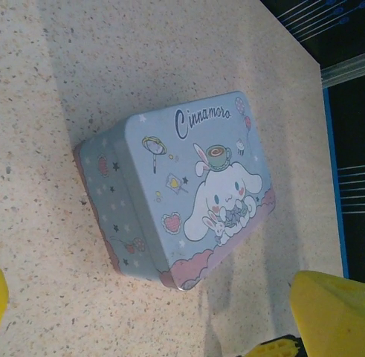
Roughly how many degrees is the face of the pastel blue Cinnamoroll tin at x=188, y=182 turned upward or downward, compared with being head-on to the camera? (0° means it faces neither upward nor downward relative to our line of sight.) 11° up.
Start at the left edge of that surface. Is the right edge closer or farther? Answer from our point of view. Farther.
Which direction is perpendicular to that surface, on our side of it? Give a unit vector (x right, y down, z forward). x=0.74, y=-0.13, z=-0.66
